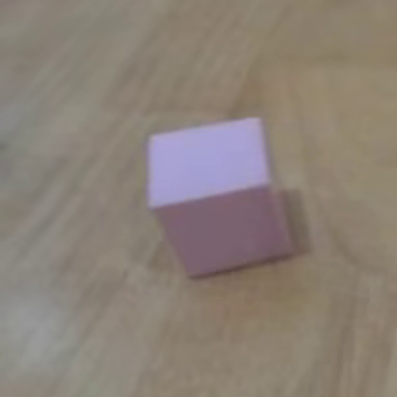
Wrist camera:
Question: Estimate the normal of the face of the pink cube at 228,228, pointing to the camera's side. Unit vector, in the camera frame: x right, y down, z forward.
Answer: x=0.06, y=0.66, z=-0.75

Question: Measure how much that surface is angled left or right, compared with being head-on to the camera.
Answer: 7 degrees right

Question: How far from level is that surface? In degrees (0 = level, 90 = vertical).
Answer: 90 degrees

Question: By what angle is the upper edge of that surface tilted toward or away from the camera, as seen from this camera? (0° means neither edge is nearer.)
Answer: 44 degrees toward

